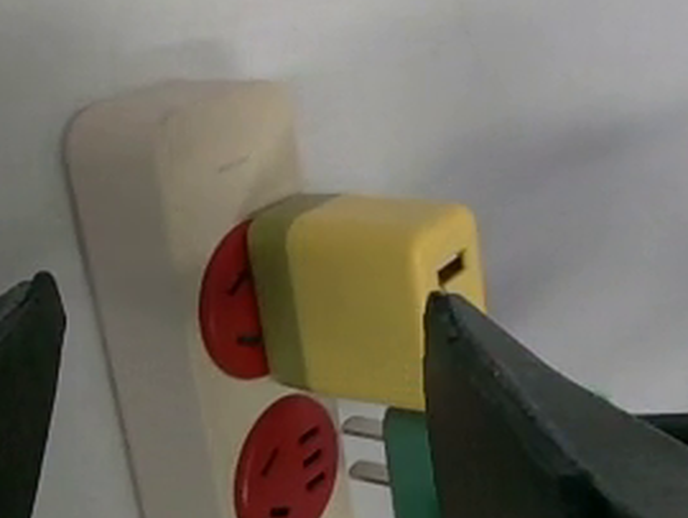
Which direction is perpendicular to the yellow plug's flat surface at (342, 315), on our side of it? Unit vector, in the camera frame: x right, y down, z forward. x=-0.48, y=0.41, z=-0.78
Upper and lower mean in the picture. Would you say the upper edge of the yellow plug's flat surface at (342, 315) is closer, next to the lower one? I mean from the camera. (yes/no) yes
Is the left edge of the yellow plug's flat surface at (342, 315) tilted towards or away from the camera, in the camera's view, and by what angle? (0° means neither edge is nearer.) away from the camera by 32°
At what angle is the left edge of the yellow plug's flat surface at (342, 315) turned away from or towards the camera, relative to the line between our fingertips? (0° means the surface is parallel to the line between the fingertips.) away from the camera by 31°
